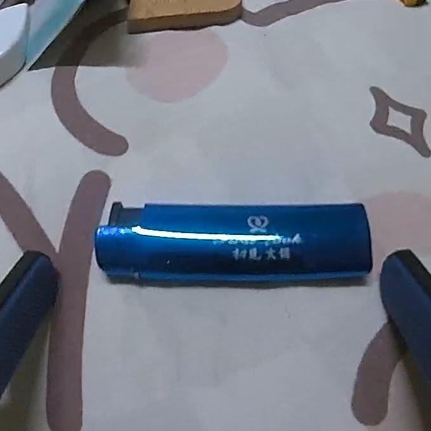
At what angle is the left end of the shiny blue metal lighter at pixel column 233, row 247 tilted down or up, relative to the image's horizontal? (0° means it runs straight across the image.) 1 deg up.
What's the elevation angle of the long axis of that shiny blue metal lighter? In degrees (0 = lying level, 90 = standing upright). 0 deg.
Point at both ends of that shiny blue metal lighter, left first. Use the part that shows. column 94, row 241 and column 373, row 244
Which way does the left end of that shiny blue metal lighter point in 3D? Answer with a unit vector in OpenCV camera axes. (-1.00, -0.02, 0.03)
